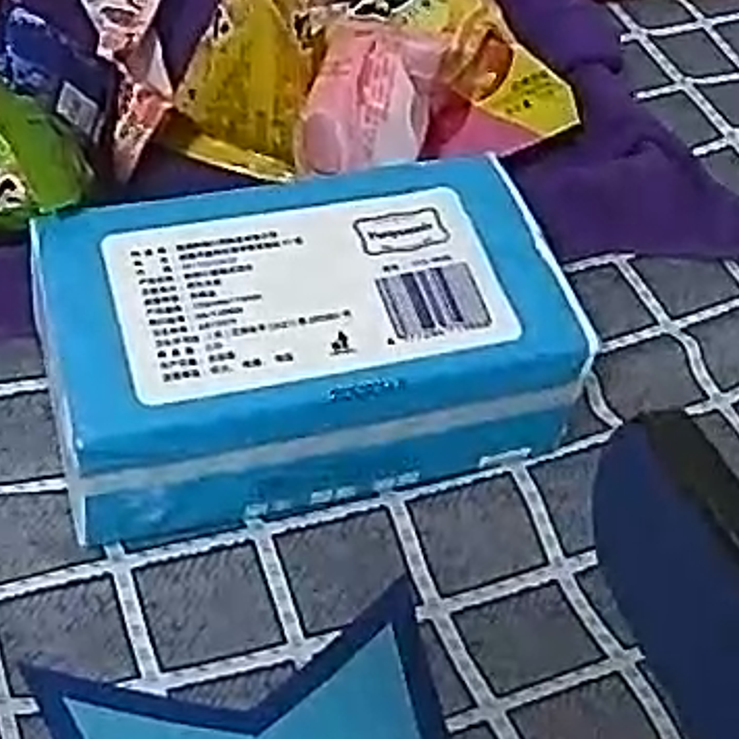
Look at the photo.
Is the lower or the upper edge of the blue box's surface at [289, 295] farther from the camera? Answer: upper
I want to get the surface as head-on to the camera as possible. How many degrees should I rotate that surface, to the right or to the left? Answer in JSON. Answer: {"turn": "left", "degrees": 7}
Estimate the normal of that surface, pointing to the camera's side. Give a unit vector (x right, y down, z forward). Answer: [0.14, -0.59, -0.79]
